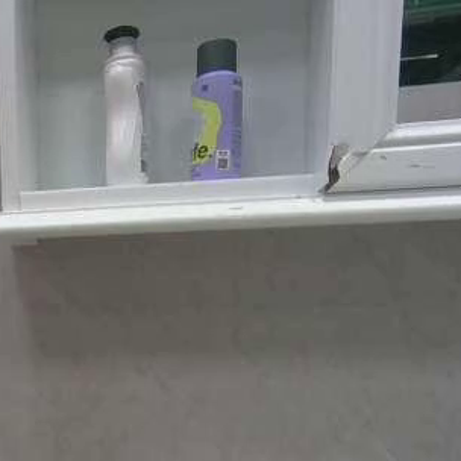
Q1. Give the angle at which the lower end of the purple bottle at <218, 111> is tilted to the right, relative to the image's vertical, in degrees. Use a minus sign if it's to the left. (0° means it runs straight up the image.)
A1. 0

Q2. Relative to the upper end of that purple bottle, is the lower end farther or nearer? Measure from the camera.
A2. nearer

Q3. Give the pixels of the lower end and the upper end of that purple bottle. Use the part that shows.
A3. <218, 178> and <218, 39>

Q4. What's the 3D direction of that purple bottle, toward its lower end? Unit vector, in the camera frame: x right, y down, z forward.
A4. x=0.02, y=0.99, z=-0.12

